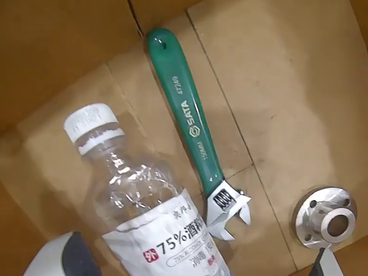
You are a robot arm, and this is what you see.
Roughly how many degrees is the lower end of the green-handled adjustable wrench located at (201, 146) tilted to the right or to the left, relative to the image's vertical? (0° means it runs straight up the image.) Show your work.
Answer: Ends: lower (236, 238); upper (155, 29)
Result: right by 21 deg
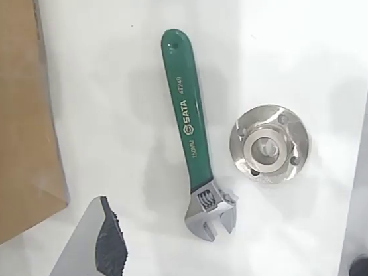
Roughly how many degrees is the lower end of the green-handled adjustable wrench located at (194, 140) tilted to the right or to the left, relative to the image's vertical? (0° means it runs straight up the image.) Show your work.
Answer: Ends: lower (215, 240); upper (172, 29)
Result: right by 11 deg
